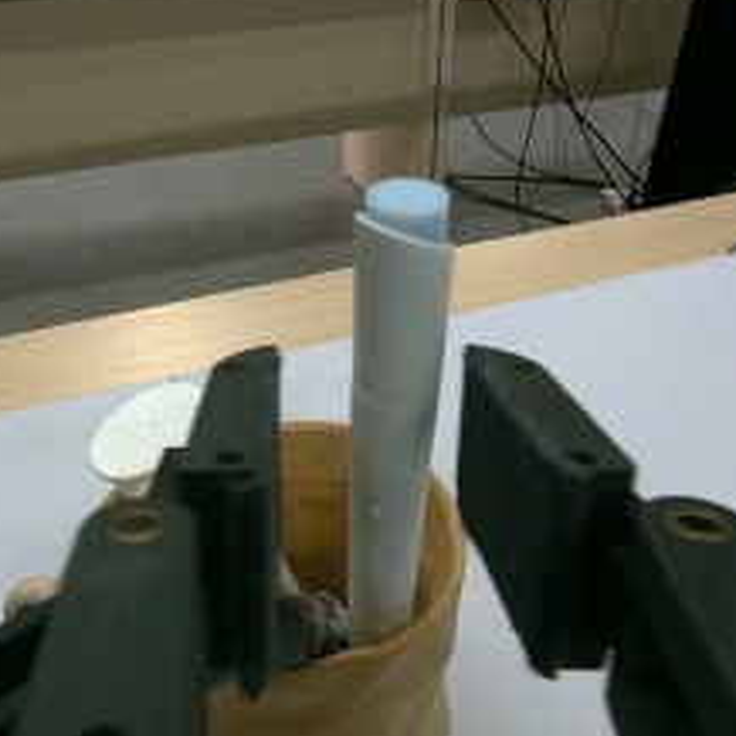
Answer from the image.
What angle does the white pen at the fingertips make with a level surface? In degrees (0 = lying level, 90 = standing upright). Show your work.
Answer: Ends: upper (412,180); lower (377,645)
Axis, lower to upper (right, down, forward): x=0.05, y=-0.88, z=-0.47
Up: x=0.00, y=-0.80, z=-0.60
Result: 80 degrees
